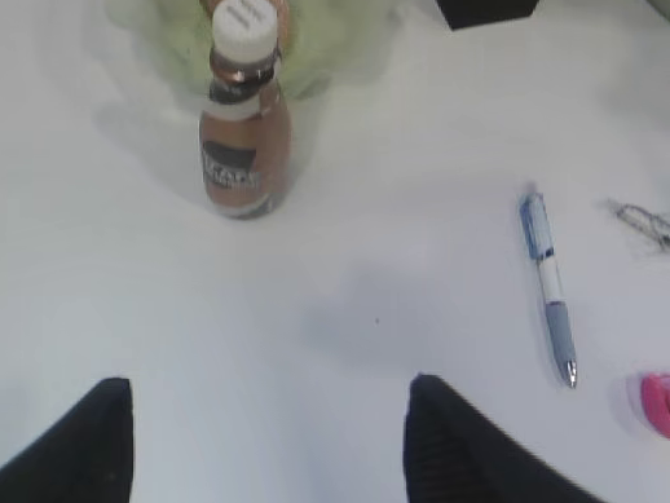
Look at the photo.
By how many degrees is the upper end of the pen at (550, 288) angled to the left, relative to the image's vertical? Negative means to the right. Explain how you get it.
Ends: upper (529, 193); lower (573, 387)
Result: 13
